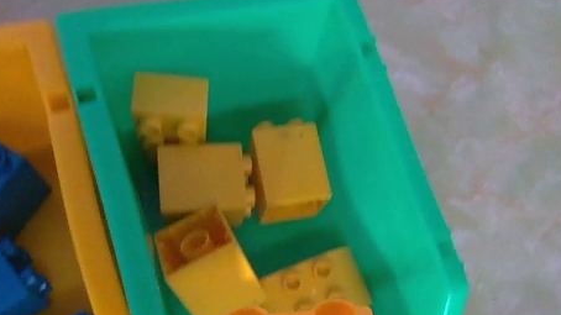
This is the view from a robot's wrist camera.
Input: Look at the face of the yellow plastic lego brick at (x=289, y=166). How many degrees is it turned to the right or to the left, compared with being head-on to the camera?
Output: right by 10°
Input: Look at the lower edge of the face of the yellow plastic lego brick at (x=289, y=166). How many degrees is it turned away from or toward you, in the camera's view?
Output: toward by 22°
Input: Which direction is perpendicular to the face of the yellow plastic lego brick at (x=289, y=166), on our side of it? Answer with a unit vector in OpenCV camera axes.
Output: x=0.15, y=-0.38, z=-0.91
